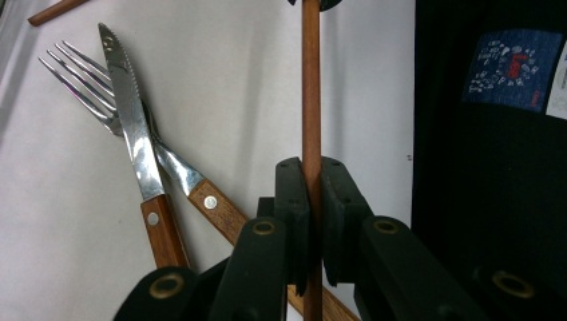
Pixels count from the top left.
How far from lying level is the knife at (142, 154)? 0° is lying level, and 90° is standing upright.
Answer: 2°
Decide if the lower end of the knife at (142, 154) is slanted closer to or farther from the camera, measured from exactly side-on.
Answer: closer
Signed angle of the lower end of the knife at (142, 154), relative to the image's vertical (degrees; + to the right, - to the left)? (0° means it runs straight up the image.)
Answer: 14
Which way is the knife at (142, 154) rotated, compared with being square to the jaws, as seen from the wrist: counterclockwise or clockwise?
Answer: CCW
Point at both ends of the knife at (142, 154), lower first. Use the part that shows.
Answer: (173, 272) and (109, 24)
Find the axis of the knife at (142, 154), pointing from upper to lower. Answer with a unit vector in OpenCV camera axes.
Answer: [0.36, 0.90, -0.26]
